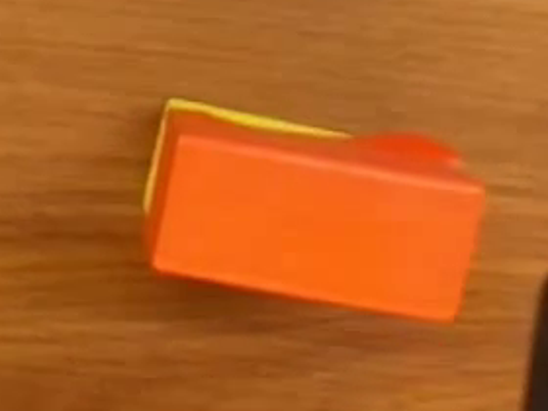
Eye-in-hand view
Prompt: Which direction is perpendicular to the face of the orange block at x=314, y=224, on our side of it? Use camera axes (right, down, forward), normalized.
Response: x=0.10, y=0.31, z=-0.94

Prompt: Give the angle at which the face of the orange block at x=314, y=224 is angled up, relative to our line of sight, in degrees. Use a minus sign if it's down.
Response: -19

